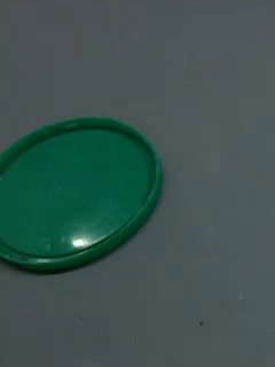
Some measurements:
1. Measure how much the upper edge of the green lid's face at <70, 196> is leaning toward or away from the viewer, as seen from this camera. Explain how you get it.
Normal (right, down, forward): [-0.31, -0.61, -0.73]
Result: 40° away from the viewer
